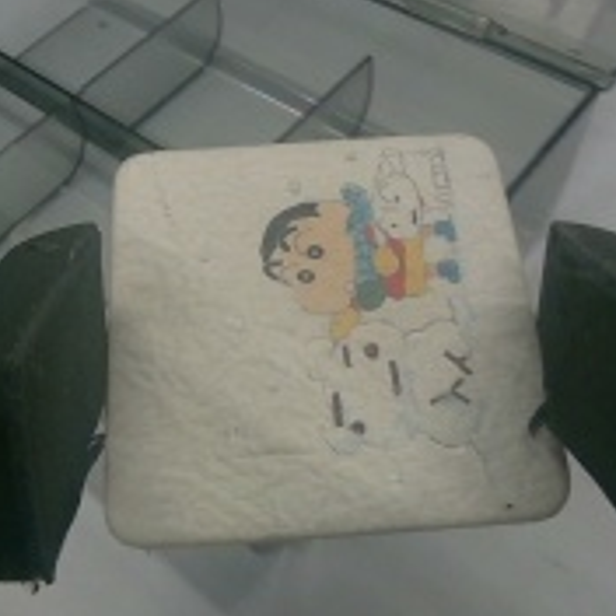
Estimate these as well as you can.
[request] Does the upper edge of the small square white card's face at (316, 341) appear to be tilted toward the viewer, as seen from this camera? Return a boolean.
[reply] False
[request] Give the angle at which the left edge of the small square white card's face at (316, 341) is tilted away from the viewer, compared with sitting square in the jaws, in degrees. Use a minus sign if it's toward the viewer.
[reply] 2
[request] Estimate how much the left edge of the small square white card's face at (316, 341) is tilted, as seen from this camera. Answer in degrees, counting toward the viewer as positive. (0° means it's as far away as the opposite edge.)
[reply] 2
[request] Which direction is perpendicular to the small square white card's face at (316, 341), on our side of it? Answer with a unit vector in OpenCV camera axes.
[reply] [0.02, -0.33, -0.94]
